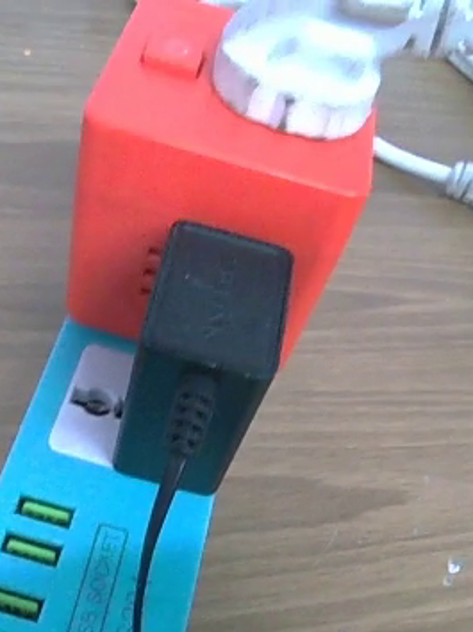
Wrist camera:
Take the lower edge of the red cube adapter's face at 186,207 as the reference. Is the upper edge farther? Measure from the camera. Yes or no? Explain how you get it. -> Normal (right, down, forward): x=-0.15, y=0.64, z=-0.75
Result: No
